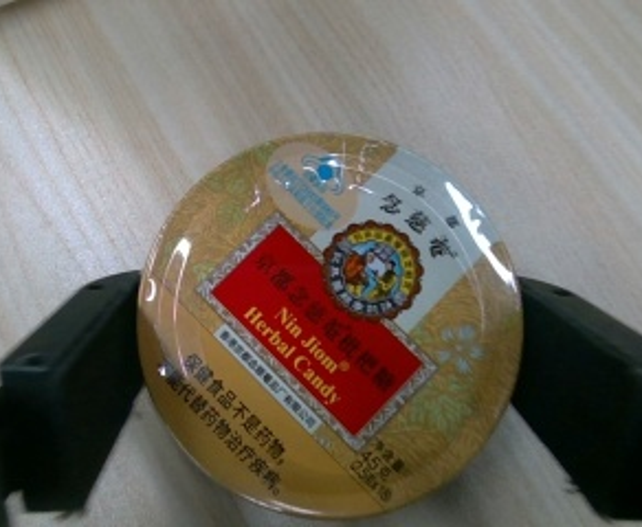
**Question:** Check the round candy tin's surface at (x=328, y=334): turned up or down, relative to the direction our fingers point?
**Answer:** up

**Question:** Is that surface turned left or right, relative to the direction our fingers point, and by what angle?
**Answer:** 0°

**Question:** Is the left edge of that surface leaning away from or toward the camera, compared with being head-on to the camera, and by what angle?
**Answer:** 7° toward

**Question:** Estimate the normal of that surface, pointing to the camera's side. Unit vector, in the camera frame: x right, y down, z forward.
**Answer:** [0.10, -0.11, -0.99]

